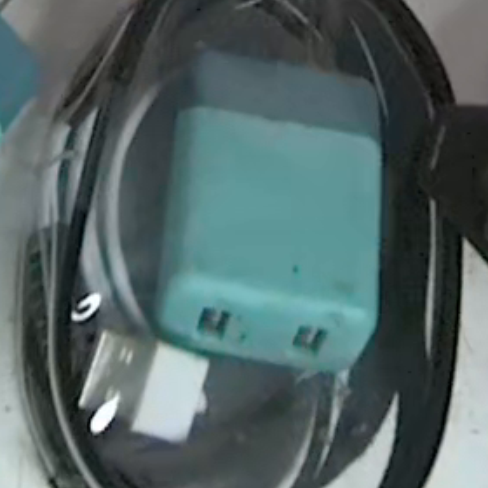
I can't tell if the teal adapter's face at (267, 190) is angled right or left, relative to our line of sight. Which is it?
right
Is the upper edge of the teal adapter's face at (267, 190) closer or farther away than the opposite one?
farther away
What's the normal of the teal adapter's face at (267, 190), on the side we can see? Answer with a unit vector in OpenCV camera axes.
[0.33, -0.27, -0.91]
